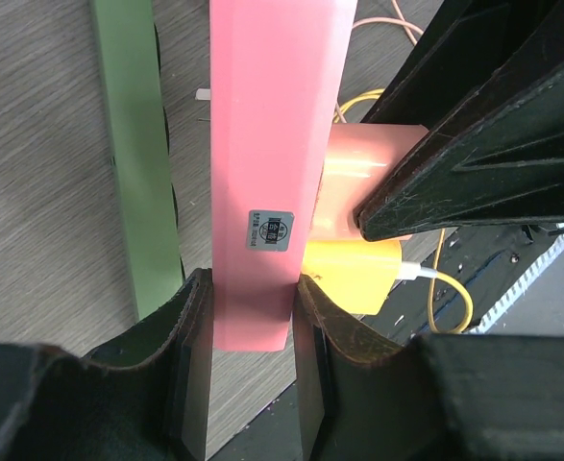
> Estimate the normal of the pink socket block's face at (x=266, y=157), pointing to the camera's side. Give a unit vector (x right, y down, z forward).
(0.10, 0.65, -0.75)
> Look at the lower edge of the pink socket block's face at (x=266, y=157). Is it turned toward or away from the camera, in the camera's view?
away from the camera
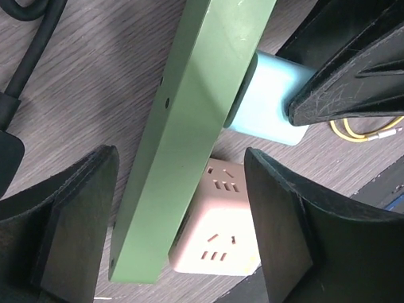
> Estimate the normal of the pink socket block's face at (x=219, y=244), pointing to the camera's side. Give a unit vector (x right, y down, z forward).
(0.26, 0.46, -0.85)
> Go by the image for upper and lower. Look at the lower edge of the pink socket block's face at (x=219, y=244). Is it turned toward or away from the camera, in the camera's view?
away from the camera
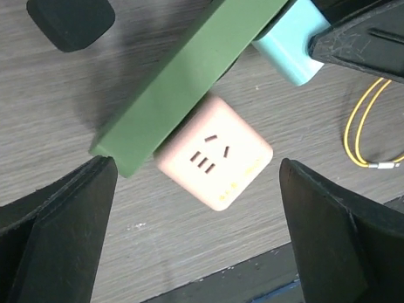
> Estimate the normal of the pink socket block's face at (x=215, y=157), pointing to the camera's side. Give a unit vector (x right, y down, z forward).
(0.30, 0.33, -0.89)
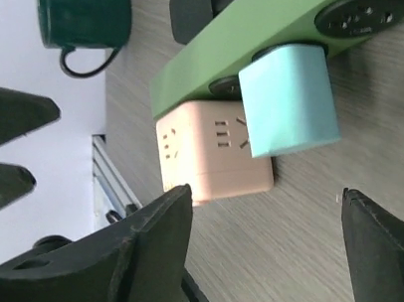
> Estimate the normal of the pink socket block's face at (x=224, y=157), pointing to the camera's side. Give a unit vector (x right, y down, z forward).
(0.40, -0.10, -0.91)
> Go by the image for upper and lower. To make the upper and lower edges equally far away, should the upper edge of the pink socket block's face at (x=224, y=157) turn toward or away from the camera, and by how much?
turn it 5 degrees toward the camera
